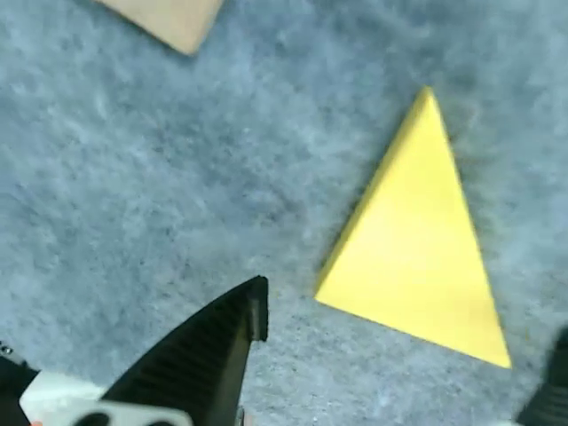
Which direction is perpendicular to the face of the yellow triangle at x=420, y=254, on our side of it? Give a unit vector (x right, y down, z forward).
(-0.19, 0.54, -0.82)

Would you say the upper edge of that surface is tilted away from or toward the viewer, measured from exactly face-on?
Toward.

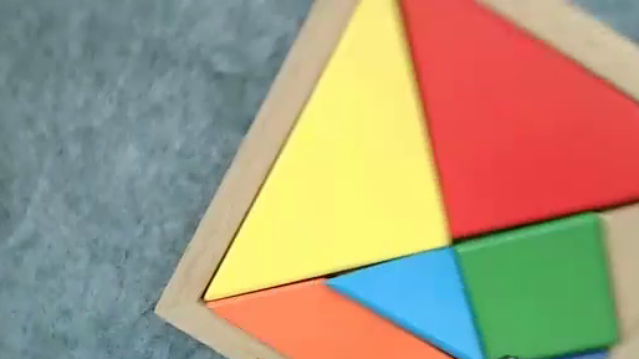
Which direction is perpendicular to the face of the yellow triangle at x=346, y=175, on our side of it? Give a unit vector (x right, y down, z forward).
(-0.10, 0.05, -0.99)

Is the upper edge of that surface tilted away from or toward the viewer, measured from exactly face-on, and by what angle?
2° toward.

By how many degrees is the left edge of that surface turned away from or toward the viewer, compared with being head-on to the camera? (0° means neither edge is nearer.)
3° away.

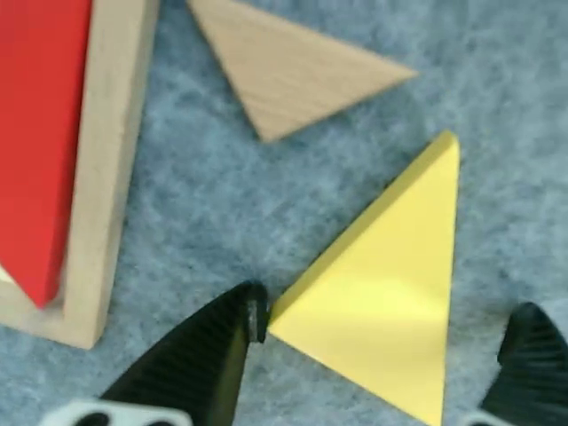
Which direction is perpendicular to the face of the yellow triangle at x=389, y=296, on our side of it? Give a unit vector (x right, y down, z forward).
(-0.09, 0.50, -0.86)

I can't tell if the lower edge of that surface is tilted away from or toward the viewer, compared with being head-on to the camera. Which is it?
Away.

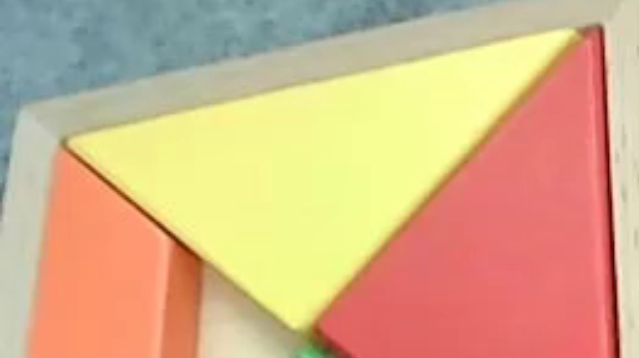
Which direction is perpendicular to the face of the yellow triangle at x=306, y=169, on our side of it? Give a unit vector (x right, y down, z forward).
(-0.51, -0.53, -0.68)

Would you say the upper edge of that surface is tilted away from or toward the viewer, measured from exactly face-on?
Away.

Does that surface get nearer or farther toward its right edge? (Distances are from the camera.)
Nearer.

